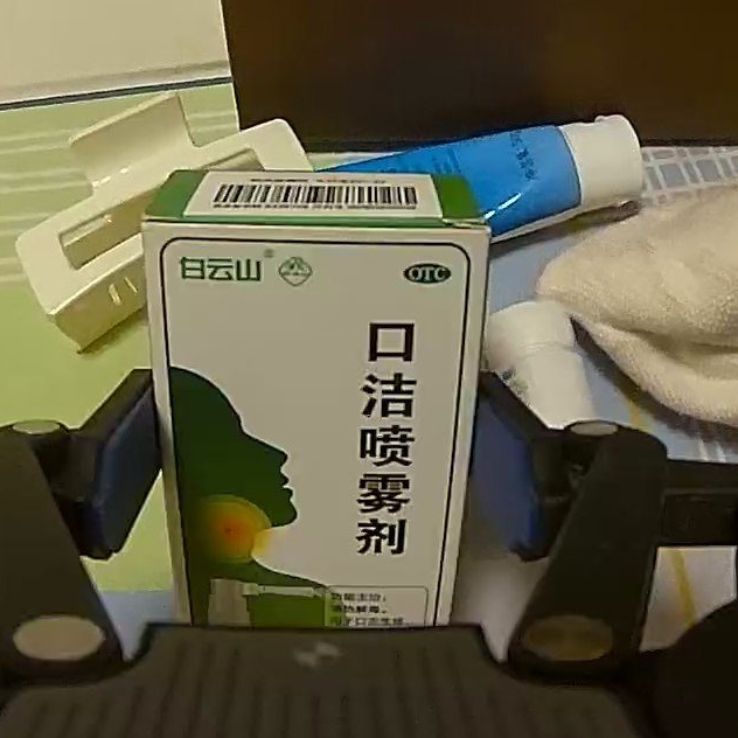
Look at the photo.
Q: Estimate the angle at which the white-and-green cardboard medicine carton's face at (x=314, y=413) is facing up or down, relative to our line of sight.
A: Down by 26 degrees.
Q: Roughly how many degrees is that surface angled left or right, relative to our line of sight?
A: Left by 4 degrees.
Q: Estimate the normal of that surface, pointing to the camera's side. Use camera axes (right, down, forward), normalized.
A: (0.00, 0.40, -0.92)
